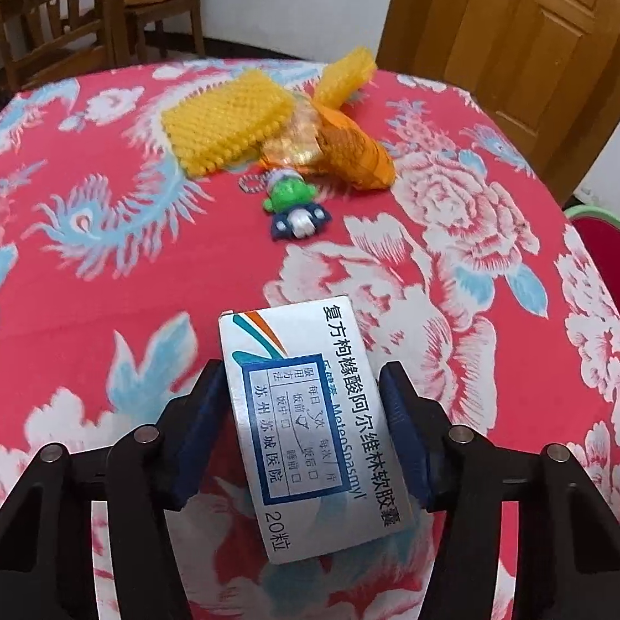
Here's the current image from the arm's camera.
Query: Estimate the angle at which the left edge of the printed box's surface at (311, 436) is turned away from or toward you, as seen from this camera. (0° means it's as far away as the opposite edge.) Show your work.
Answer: Normal (right, down, forward): [0.11, -0.40, -0.91]
Result: 7 degrees toward me
